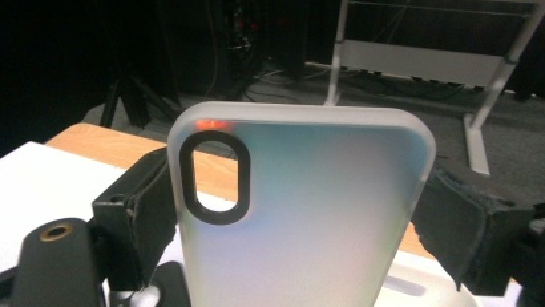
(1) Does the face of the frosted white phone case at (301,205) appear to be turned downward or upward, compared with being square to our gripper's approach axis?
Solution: Down.
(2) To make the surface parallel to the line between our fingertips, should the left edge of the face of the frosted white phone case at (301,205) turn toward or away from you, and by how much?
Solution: 0 deg.
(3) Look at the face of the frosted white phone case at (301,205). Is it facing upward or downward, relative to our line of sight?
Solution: Down.
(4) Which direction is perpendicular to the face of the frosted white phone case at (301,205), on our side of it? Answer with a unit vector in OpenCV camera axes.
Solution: (0.03, 0.47, -0.88)
